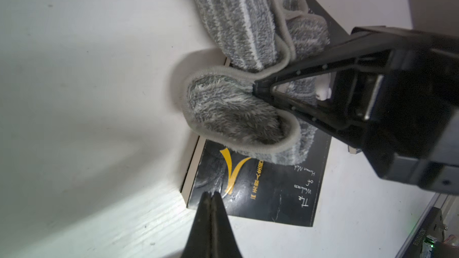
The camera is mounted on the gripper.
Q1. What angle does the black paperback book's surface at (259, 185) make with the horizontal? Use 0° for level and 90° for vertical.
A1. 2 deg

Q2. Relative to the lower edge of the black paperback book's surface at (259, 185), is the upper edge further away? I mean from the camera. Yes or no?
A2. no

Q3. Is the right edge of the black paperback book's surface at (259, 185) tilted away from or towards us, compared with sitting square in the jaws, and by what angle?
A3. 23 deg away from us

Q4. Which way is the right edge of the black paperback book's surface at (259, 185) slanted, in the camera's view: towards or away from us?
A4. away from us

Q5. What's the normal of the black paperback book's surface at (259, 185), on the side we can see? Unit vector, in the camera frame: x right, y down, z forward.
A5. (0.48, 0.12, -0.87)

